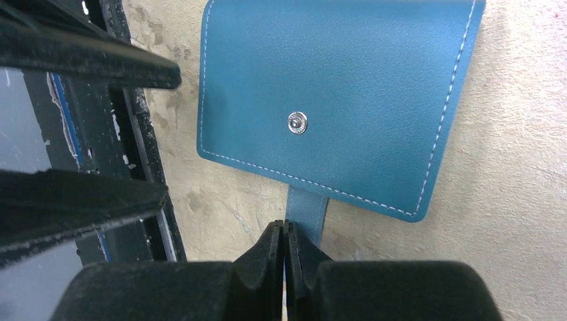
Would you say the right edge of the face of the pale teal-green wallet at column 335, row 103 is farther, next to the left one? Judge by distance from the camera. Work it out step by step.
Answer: Normal (right, down, forward): [-0.48, 0.15, -0.86]
Result: No
